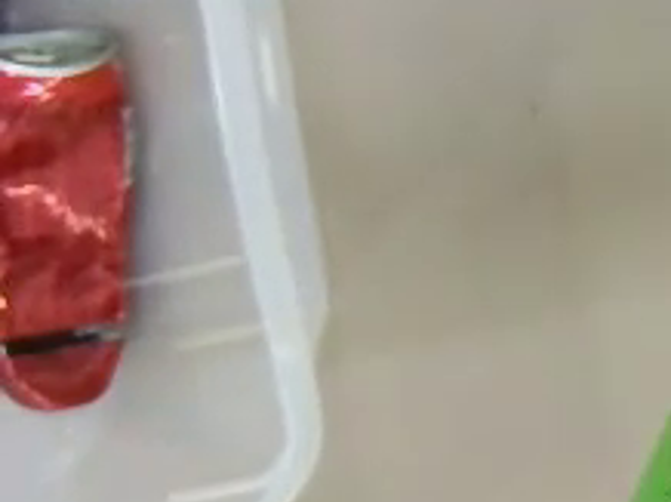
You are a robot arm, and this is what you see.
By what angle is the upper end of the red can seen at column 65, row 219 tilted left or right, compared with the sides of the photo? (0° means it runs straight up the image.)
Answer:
1° left
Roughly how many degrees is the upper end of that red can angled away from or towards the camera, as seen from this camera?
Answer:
24° towards the camera
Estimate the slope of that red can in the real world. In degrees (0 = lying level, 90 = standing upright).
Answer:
3°
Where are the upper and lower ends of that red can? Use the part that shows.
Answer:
column 71, row 31 and column 75, row 407
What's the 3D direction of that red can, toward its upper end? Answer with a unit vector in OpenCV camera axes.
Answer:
(0.08, -0.91, -0.42)
